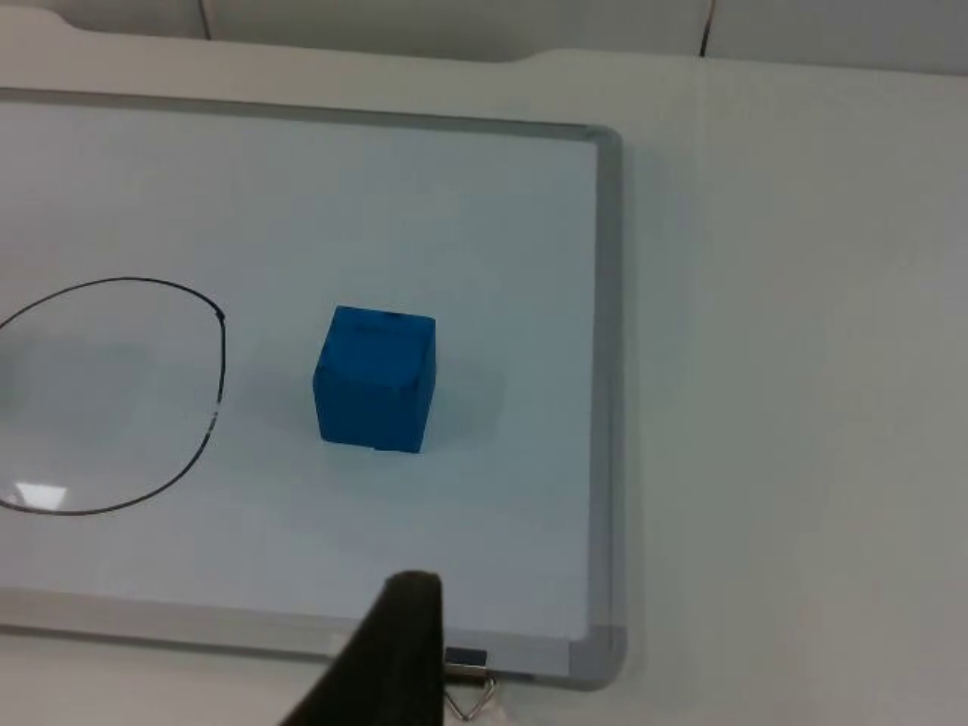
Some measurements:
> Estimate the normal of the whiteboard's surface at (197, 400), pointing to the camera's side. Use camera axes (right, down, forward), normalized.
x=0.00, y=-0.66, z=-0.75
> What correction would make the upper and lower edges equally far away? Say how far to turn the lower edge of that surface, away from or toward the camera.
Turn it 40° away from the camera.
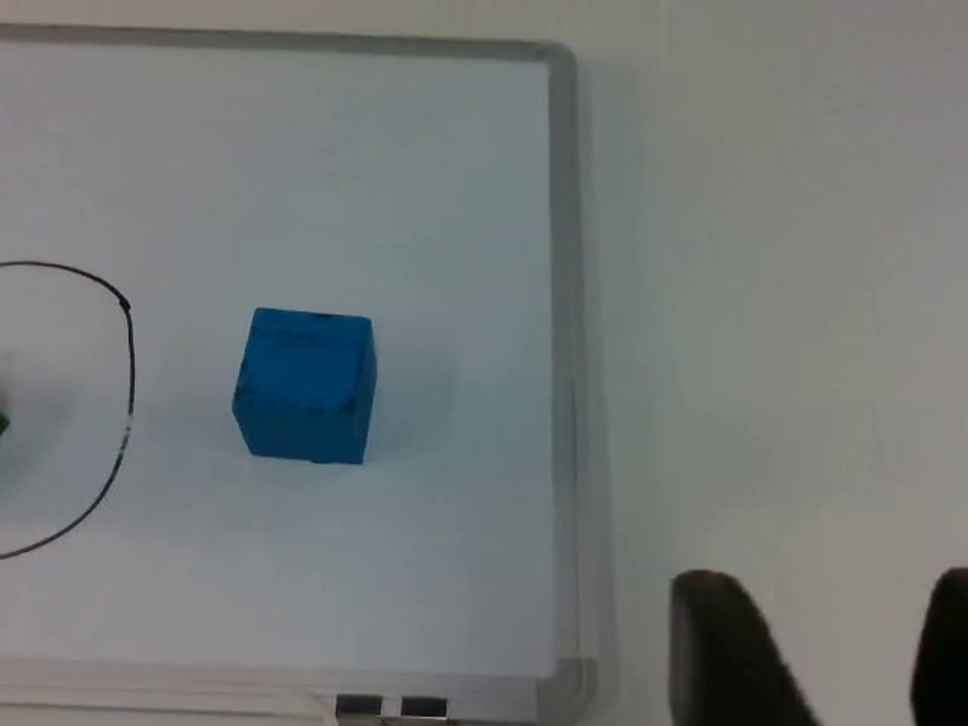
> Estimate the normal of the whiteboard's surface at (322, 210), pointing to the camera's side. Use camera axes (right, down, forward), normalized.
x=0.01, y=-0.53, z=-0.85
